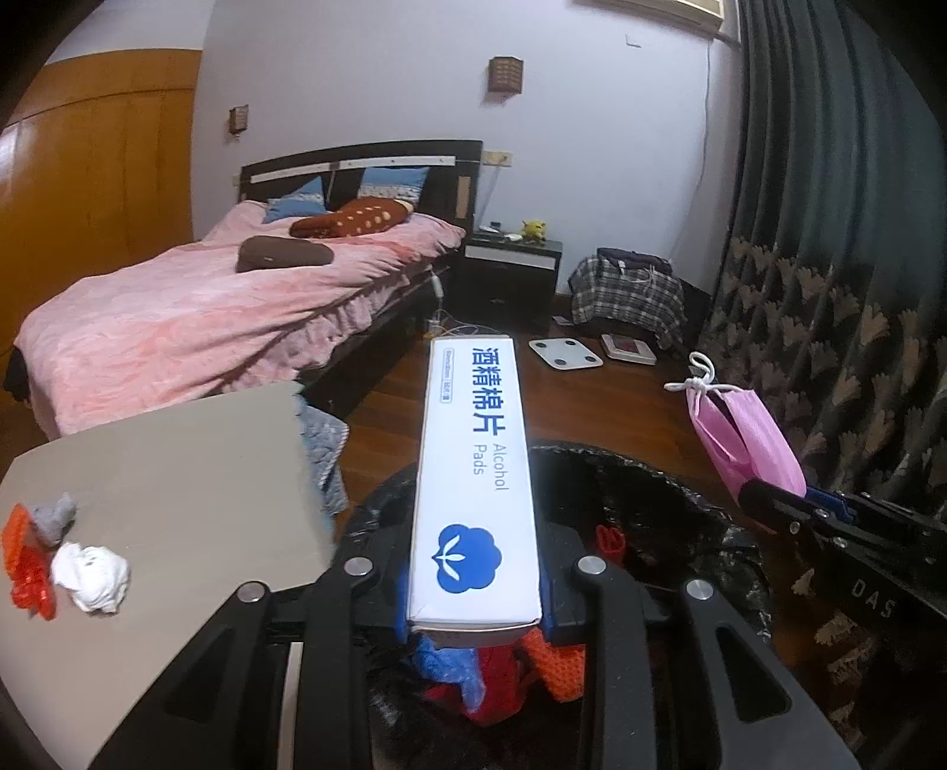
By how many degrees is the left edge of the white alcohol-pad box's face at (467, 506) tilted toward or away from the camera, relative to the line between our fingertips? 1° away.
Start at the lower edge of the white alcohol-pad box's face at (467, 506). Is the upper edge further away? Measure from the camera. Yep.
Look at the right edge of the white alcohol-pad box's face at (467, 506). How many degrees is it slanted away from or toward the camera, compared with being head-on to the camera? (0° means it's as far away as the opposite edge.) 1° toward.
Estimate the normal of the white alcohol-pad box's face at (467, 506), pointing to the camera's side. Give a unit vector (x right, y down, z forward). (-0.01, -0.72, -0.70)
